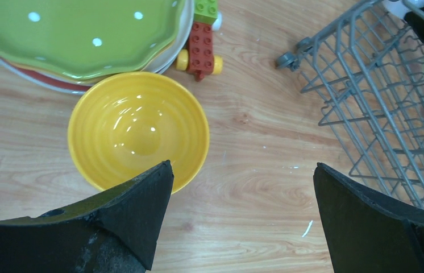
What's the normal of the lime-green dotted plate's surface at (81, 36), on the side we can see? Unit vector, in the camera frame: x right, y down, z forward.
(0.32, -0.06, -0.94)
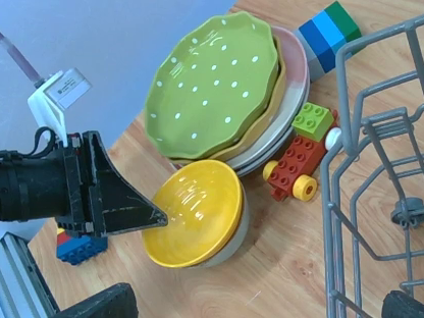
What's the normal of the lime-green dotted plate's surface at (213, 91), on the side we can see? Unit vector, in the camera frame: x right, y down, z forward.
(-0.60, -0.43, -0.68)
